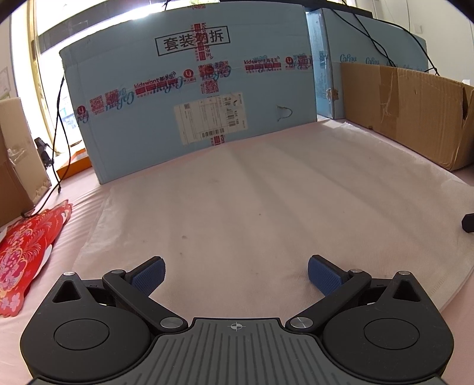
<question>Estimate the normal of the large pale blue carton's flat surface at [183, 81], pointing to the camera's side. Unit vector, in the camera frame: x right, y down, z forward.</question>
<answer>[0.33, 0.42, -0.85]</answer>
